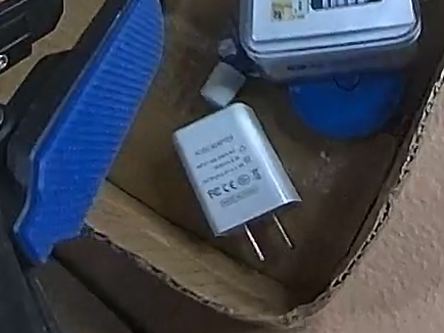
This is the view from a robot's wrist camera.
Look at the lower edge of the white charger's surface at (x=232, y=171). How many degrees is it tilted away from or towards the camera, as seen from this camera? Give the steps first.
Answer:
Normal (right, down, forward): x=-0.35, y=-0.11, z=-0.93
Result: 6 deg towards the camera.
